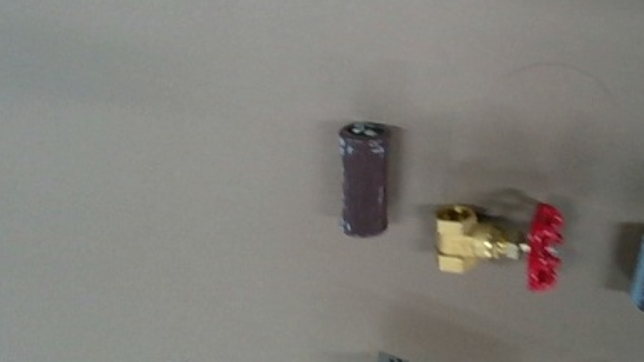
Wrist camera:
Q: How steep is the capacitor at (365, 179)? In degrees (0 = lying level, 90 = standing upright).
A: 2°.
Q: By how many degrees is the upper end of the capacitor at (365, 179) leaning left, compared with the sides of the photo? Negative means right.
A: 0
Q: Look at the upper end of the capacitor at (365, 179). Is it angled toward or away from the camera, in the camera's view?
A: Toward.
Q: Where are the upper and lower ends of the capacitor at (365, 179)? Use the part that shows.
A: (365, 122) and (365, 236)
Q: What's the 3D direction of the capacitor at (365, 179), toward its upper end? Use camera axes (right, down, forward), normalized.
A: [-0.03, -0.93, -0.36]
